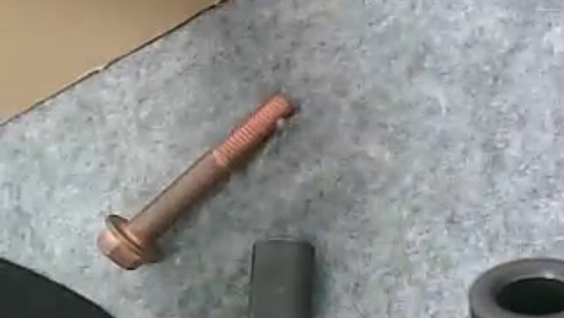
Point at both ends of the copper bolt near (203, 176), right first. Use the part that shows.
(290, 100) and (110, 258)

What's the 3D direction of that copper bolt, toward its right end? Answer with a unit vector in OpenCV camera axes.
(0.72, -0.69, -0.07)

